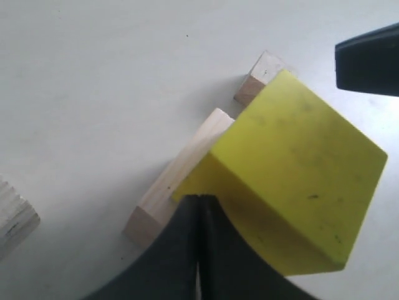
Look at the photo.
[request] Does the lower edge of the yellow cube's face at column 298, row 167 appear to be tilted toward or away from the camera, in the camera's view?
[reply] toward
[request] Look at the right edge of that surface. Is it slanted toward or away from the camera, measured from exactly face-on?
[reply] away
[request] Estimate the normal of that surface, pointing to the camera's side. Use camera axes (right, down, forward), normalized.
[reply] (0.26, -0.34, -0.90)
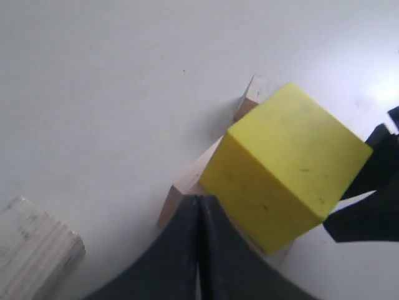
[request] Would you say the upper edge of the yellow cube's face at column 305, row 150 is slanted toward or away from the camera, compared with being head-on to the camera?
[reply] away
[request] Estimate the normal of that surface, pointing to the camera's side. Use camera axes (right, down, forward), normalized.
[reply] (0.23, -0.50, -0.83)
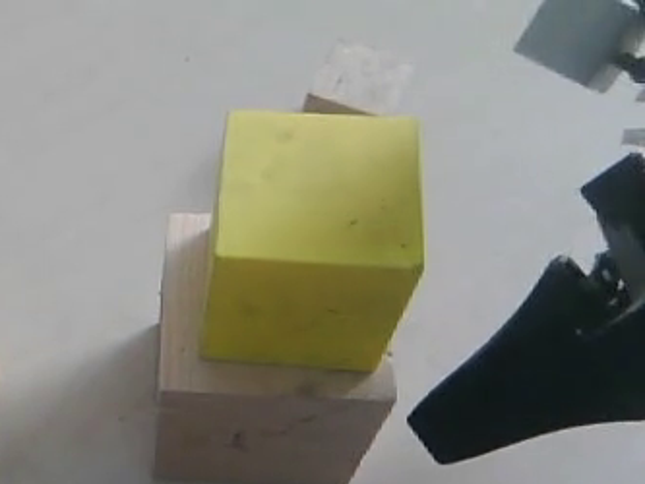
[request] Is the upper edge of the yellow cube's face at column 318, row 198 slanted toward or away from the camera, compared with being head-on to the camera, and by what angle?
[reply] 41 degrees away
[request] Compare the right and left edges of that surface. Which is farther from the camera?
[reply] right
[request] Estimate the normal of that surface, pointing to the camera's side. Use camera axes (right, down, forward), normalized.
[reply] (0.19, -0.61, -0.77)
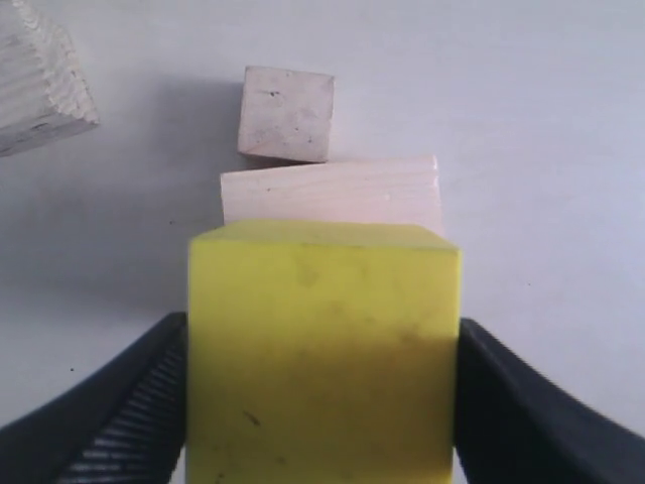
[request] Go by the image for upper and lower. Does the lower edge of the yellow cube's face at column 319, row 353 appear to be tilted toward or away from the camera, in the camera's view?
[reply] away
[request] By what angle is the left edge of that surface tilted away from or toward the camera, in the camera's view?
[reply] 0 degrees
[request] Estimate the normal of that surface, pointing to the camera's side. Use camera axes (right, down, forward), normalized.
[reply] (0.00, 0.12, -0.99)
